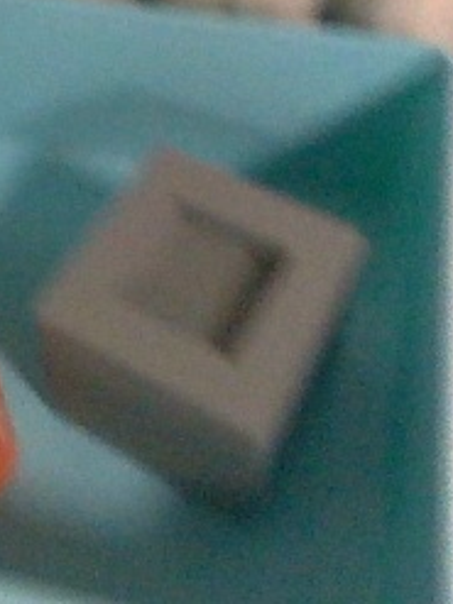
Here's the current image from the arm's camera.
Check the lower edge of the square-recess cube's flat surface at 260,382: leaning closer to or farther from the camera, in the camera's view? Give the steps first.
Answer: Normal (right, down, forward): x=0.04, y=-0.50, z=-0.86
Result: closer
